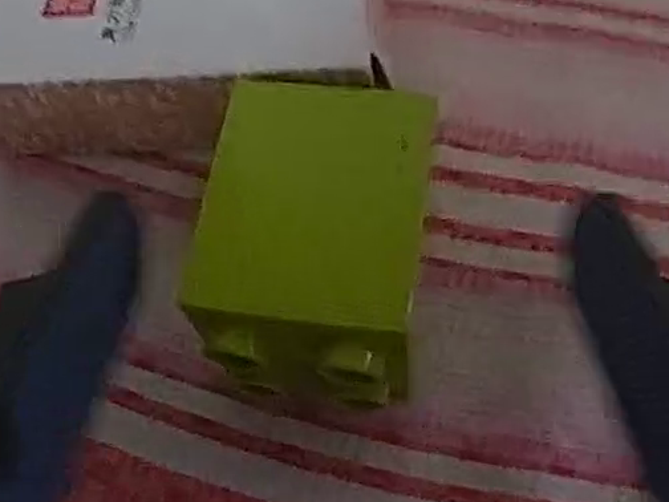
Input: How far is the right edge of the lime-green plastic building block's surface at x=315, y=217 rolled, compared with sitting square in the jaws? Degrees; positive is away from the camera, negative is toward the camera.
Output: -5
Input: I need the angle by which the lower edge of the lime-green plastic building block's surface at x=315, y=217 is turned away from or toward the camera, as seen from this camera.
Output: 26° toward the camera
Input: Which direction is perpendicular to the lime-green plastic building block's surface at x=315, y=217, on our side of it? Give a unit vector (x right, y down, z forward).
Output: [-0.10, -0.40, -0.91]
